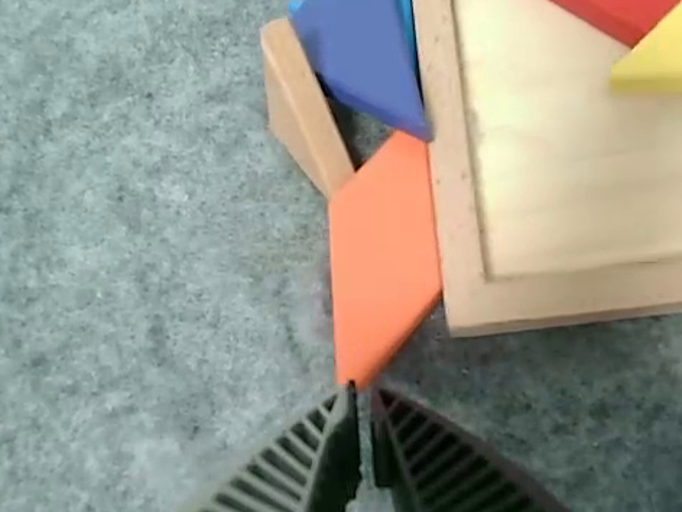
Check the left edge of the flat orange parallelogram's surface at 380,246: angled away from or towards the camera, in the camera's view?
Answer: Away
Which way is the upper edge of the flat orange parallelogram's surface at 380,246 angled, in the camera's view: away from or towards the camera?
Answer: Away
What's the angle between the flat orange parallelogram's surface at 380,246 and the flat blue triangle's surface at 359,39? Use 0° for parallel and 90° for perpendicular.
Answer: 7°
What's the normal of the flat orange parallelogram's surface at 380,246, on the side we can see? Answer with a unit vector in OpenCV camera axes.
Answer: (-0.19, -0.32, -0.93)
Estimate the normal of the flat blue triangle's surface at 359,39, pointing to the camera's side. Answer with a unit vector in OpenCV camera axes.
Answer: (-0.31, -0.30, -0.90)
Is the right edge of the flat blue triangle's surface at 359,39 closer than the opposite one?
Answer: Yes
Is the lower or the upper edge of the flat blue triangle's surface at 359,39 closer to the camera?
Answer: Lower
